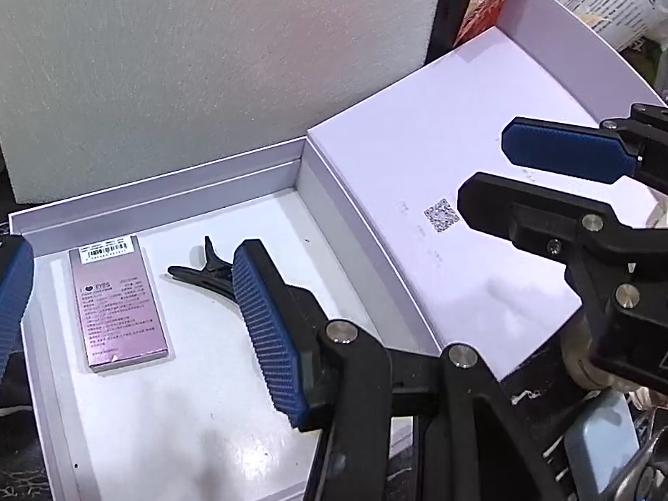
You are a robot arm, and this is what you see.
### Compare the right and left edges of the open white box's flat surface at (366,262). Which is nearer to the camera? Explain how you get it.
Normal (right, down, forward): [-0.82, 0.31, -0.48]
Result: right

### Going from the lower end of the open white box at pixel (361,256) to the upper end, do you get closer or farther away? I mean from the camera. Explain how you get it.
Ends: upper (295,152); lower (421,361)
Axis, lower to upper (right, down, forward): [-0.50, -0.80, 0.34]
Result: farther away

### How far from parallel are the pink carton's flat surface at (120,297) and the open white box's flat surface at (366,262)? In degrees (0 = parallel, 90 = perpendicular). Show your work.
Normal (right, down, forward): [0.28, -0.48, -0.83]
Other normal: [-0.82, 0.31, -0.48]
Result: 89 deg

